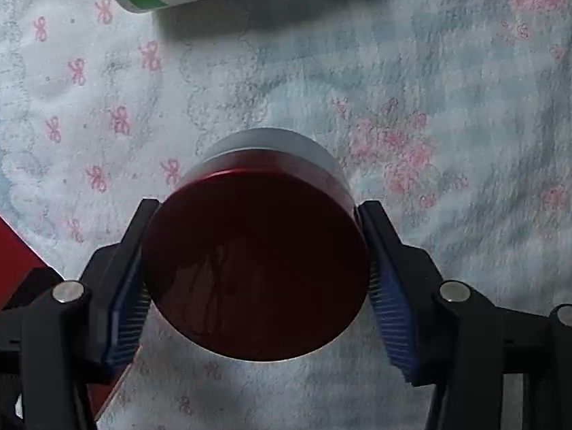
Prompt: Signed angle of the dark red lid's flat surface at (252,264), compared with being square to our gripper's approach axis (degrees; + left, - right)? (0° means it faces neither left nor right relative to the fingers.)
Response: 7

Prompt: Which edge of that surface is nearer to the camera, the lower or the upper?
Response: Upper

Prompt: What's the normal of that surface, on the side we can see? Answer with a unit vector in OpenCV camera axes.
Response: x=-0.05, y=0.39, z=-0.92

